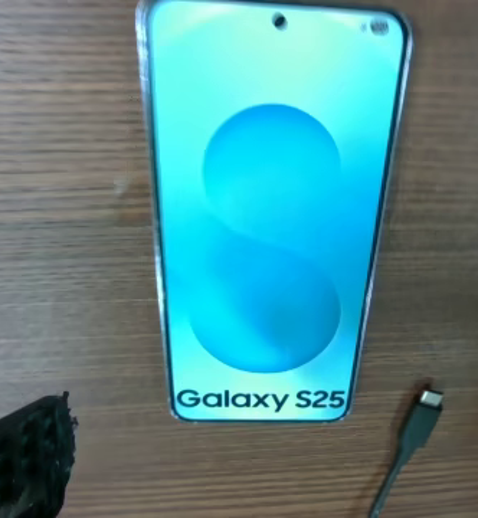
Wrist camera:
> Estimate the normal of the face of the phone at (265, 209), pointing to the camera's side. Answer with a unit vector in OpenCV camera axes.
(-0.05, 0.45, -0.89)
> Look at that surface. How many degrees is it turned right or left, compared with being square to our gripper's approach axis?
right by 4°
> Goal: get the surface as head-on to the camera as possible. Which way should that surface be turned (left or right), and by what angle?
0°
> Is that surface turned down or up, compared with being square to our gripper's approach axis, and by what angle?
down by 1°
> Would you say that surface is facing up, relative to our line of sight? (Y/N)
N
